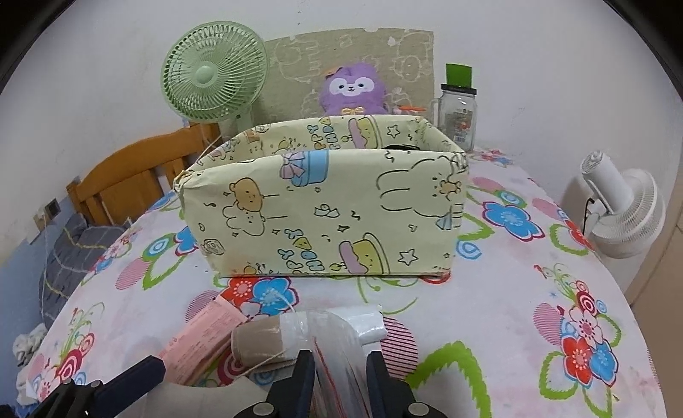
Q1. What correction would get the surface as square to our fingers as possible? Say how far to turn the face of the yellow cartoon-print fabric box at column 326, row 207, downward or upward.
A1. Turn it 33° up.

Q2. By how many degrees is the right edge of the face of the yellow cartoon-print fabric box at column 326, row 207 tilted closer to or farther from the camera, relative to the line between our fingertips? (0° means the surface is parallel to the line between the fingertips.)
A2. 4° closer.

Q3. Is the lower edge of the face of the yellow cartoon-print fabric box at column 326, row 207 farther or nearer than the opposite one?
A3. Farther.

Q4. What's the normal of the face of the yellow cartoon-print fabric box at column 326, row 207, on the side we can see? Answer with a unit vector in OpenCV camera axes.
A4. x=-0.07, y=0.49, z=-0.87

